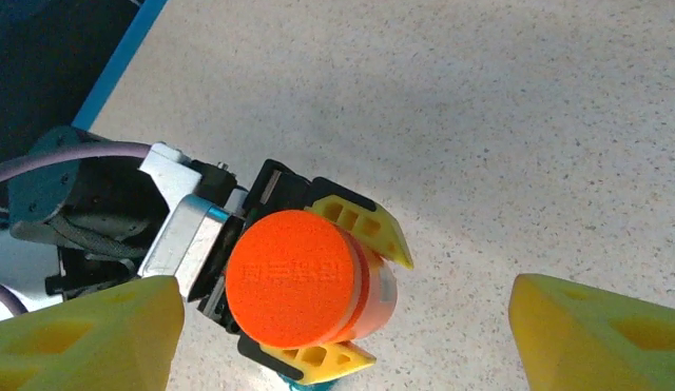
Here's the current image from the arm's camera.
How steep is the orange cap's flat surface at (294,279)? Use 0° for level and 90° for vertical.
15 deg.
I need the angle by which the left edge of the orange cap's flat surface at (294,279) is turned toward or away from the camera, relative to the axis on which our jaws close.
9 deg away.
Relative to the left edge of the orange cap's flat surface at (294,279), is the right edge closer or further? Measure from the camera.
Closer.
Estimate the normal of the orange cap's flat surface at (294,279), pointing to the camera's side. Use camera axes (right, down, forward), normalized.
x=-0.18, y=-0.20, z=-0.96
